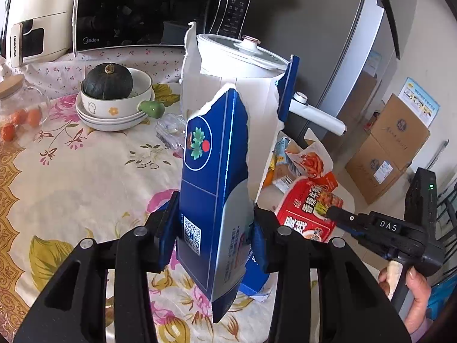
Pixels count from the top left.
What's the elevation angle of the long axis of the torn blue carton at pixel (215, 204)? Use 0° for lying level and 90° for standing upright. 51°
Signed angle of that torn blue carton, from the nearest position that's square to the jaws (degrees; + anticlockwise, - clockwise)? -1
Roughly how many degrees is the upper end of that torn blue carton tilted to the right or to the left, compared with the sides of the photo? 2° right
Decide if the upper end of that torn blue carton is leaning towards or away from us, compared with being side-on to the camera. Towards
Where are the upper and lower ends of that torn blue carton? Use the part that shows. (218, 83) and (211, 322)
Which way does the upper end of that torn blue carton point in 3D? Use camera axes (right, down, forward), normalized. (0.04, -0.97, -0.22)
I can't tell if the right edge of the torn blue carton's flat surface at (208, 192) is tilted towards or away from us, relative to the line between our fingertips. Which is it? Towards
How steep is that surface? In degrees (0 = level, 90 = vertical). 74°
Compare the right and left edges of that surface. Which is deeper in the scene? Left
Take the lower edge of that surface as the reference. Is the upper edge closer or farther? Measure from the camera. Closer
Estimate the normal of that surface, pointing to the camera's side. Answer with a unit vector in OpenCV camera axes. (-0.65, 0.11, -0.75)
